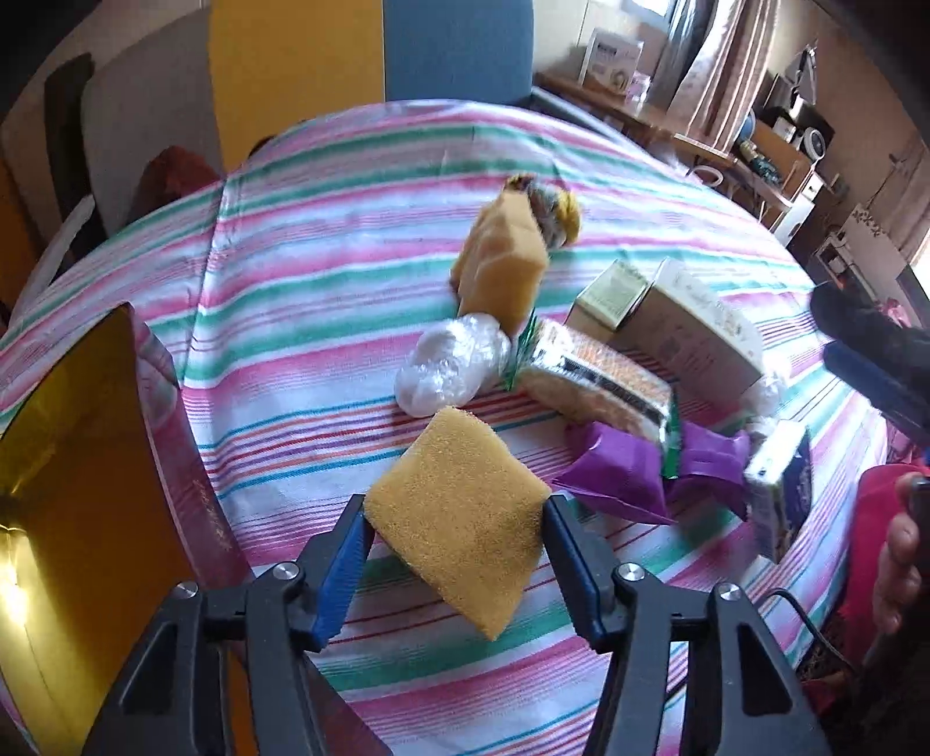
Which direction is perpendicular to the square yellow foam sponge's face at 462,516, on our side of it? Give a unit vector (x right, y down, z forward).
x=0.14, y=-0.44, z=-0.89
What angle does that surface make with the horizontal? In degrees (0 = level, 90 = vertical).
6 degrees
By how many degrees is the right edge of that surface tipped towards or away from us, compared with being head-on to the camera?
8 degrees away
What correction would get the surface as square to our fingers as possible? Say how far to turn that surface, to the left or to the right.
Turn it 8 degrees left
